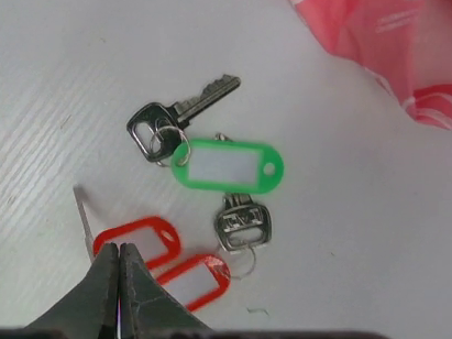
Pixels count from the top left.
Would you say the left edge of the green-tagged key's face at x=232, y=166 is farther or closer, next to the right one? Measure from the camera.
closer
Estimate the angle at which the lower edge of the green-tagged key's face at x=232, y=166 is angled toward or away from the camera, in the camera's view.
5 degrees away
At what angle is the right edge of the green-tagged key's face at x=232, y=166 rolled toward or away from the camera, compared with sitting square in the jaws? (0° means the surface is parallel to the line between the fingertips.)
3 degrees toward
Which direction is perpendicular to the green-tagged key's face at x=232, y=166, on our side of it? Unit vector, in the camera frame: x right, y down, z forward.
(0.18, 0.09, -0.98)
